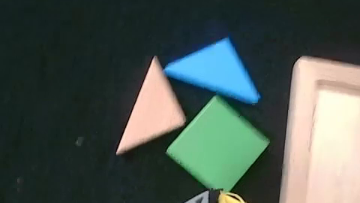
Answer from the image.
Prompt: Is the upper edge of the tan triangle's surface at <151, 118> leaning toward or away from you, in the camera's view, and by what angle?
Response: away from me by 3 degrees

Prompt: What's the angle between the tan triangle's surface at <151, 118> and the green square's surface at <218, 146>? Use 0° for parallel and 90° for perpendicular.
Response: 3 degrees

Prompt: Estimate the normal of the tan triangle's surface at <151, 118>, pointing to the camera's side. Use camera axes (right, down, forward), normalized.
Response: (0.00, -0.11, -0.99)

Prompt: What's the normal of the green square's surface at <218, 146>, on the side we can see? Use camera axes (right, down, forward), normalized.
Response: (-0.01, -0.16, -0.99)

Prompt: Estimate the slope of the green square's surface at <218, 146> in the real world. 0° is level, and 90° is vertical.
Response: 2 degrees

